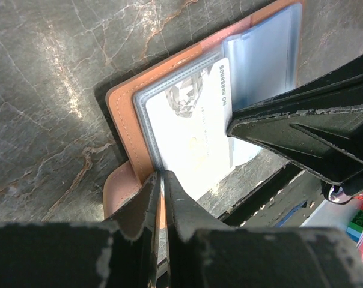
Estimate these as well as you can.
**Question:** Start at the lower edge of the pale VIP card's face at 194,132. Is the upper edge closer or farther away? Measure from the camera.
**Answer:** closer

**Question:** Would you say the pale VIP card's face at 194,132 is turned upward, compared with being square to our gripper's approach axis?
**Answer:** yes

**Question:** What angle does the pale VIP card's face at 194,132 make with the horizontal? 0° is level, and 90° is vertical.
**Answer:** 3 degrees

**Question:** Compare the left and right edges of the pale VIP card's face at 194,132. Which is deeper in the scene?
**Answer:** right

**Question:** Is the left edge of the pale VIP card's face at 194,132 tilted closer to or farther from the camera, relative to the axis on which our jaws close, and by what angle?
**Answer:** closer by 35 degrees

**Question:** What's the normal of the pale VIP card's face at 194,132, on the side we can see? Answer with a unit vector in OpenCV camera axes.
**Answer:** [0.63, 0.39, -0.68]

